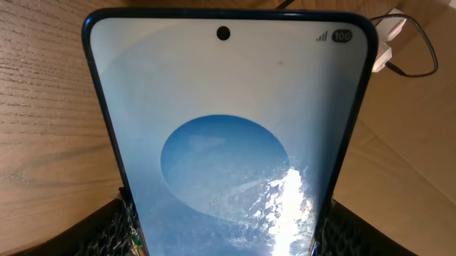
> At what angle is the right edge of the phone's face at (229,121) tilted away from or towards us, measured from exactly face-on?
towards by 4 degrees
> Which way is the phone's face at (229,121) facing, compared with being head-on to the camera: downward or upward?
down
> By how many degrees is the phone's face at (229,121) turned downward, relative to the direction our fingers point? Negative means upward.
-1
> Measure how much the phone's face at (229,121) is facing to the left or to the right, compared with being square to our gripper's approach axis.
left by 3 degrees
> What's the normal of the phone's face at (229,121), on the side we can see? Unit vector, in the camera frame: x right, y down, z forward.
(-0.07, 0.42, -0.91)
